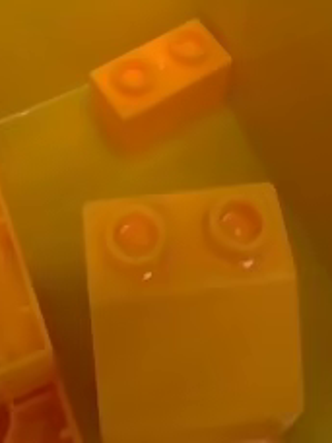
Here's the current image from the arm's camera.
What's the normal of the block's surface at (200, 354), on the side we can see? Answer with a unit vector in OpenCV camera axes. [0.10, 0.32, -0.94]
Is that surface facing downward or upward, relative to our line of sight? down
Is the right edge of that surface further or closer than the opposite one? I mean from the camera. further
